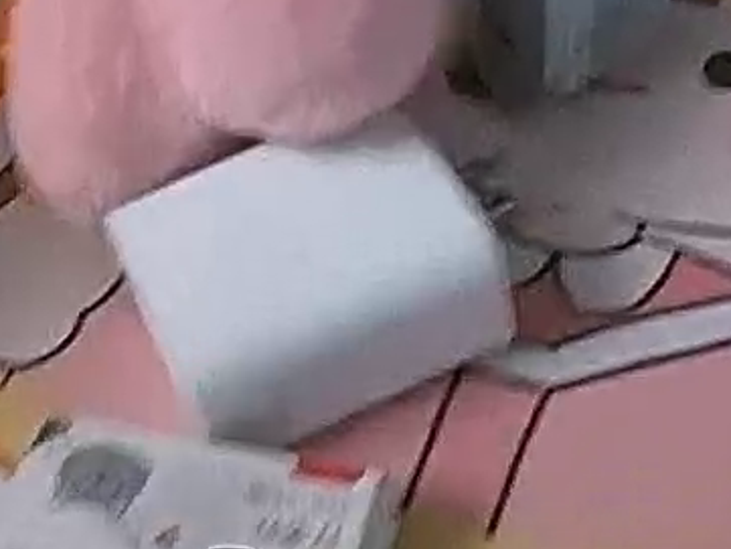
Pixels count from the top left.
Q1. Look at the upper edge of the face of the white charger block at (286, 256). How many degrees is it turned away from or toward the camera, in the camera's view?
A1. away by 33°

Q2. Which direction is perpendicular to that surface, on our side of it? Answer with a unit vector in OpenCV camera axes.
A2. [-0.16, -0.52, -0.84]

